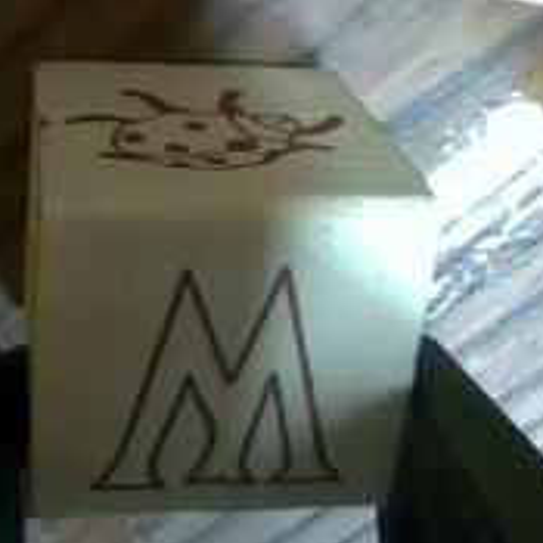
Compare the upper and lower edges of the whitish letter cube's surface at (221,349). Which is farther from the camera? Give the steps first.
Normal (right, down, forward): (0.20, 0.42, -0.88)
Result: lower
